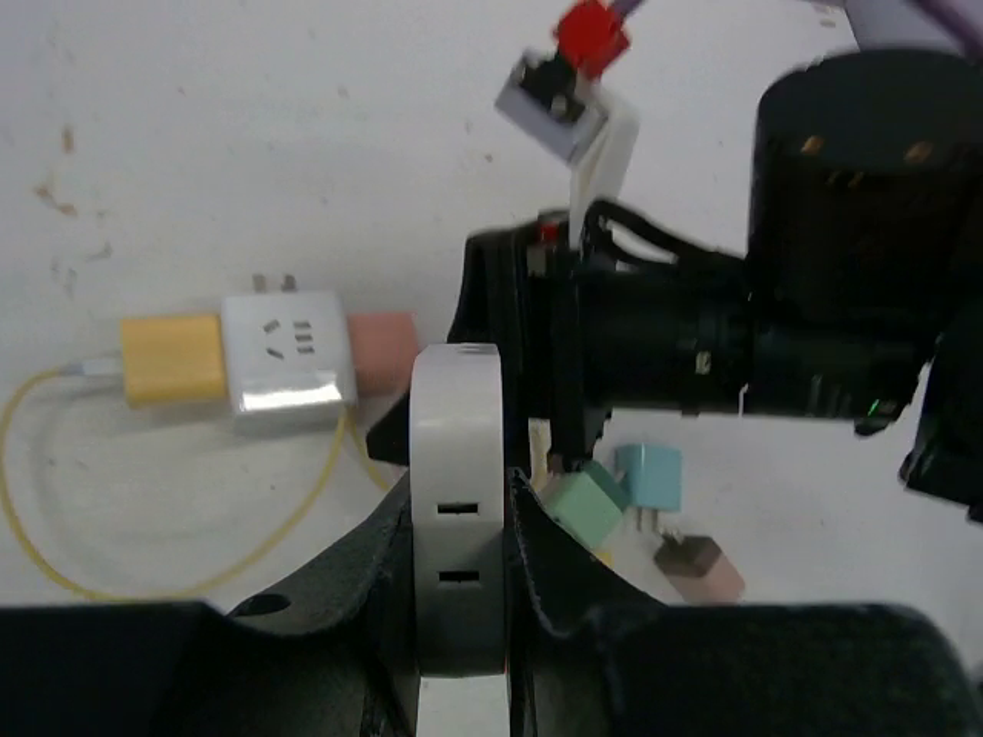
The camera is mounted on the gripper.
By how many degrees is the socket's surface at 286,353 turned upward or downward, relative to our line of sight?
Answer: Up by 15 degrees
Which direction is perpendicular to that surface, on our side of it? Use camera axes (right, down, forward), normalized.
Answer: (0.41, -0.24, -0.88)
